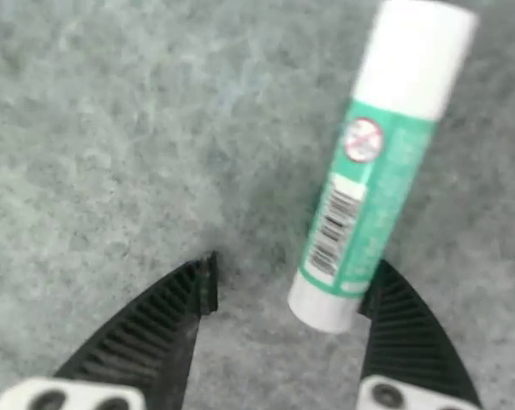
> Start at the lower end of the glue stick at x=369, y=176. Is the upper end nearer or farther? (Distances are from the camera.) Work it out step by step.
Ends: upper x=431, y=0; lower x=315, y=329
Axis, lower to upper (right, down, forward): [0.22, -0.91, -0.35]
Result: Nearer
